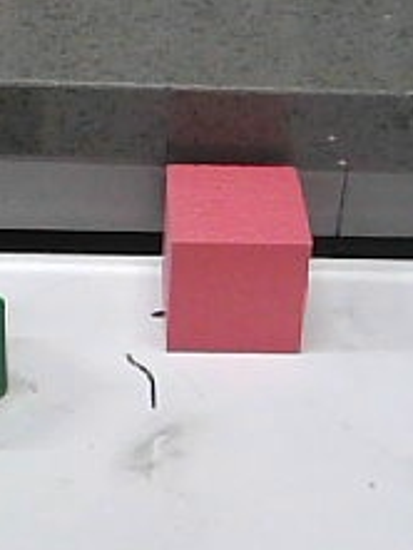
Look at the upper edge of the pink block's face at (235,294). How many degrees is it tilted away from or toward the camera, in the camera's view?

Toward the camera by 40 deg.

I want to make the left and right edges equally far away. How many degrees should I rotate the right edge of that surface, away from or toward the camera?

Turn it toward the camera by 4 deg.

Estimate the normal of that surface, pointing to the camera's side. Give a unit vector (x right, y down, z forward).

[0.04, 0.63, -0.78]

